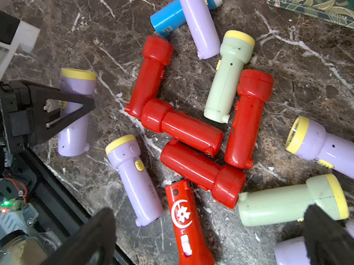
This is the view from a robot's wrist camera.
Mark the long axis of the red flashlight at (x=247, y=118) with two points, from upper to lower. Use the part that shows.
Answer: (x=258, y=71) and (x=235, y=166)
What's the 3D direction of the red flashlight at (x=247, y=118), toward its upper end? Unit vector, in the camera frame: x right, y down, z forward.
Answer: (0.25, -0.96, -0.15)
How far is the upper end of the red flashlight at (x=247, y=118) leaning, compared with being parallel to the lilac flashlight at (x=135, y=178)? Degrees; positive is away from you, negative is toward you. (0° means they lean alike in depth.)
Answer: -1
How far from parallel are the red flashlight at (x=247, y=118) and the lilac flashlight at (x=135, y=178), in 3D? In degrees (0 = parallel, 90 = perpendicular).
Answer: 45°
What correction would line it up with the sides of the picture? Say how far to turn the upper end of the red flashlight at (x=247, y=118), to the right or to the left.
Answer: turn it to the left by 14°
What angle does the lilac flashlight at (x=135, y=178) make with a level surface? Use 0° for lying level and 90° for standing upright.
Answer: 6°
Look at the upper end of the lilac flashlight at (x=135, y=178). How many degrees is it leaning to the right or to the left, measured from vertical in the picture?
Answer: to the left by 23°
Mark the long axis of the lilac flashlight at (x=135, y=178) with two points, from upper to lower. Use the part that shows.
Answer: (x=118, y=138) and (x=153, y=221)
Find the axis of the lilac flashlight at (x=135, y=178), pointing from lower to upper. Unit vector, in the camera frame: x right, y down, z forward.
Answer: (-0.45, -0.88, 0.12)
